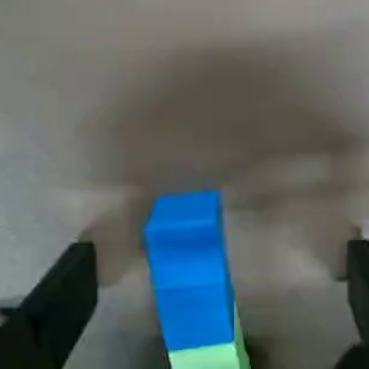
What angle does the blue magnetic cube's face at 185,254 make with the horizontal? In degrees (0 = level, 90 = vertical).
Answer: 16°
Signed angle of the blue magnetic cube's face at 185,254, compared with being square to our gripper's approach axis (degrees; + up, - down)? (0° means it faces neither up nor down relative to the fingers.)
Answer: 11
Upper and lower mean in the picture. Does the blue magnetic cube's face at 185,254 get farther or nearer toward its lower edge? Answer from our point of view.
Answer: farther
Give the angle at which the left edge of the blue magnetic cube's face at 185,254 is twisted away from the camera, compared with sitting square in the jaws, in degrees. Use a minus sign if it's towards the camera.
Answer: -2
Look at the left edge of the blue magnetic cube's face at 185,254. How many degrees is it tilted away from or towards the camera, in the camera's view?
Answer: away by 7°
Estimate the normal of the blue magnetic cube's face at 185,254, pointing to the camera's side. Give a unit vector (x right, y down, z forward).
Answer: [-0.12, 0.14, -0.98]
